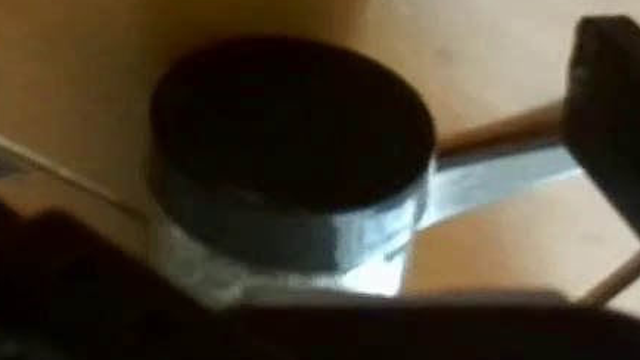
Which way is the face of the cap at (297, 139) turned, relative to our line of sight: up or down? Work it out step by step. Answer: Normal (right, down, forward): (0.13, -0.64, -0.76)
Result: Up
